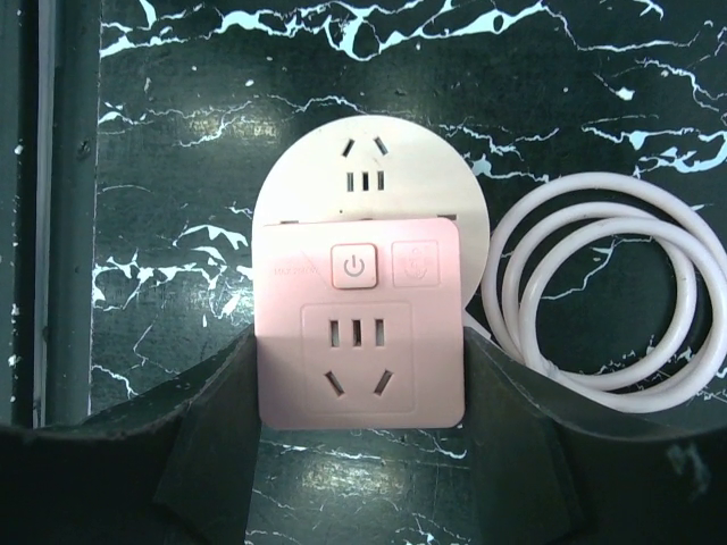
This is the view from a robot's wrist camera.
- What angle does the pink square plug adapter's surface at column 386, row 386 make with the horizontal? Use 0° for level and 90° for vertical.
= 7 degrees
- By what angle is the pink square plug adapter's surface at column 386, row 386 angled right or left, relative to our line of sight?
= 1 degree left
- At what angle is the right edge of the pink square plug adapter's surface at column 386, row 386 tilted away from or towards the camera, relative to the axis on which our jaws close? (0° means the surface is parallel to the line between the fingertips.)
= 3 degrees towards the camera
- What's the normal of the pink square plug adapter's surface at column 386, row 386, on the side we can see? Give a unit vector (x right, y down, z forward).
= x=-0.07, y=-0.08, z=-0.99
